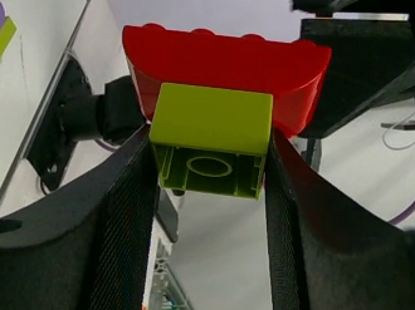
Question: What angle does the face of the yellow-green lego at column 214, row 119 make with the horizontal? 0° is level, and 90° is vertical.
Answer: 78 deg

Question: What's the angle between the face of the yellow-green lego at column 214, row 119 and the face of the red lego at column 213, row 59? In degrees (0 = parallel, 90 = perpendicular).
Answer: 2 deg

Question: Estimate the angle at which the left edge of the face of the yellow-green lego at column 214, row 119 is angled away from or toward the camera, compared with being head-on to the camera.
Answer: Away by 1 deg

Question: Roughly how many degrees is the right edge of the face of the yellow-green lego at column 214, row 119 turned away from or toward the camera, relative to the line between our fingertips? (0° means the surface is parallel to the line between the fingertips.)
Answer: Away by 1 deg

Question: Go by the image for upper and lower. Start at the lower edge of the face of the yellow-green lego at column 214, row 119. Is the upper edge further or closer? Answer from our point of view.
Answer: Further

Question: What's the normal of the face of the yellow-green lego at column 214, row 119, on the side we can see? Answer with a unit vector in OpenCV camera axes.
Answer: (-0.03, -0.39, -0.92)

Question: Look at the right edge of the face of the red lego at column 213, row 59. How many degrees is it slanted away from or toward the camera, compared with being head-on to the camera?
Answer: Toward by 2 deg

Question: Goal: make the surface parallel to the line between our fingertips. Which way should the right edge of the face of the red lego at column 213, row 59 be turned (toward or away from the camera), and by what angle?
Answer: 0 deg

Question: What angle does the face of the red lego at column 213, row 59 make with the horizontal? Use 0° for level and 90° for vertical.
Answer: 78 deg

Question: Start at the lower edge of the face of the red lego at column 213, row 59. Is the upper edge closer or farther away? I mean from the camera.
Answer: Farther away

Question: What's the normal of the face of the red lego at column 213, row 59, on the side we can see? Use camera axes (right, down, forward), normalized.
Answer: (-0.04, -0.36, -0.93)

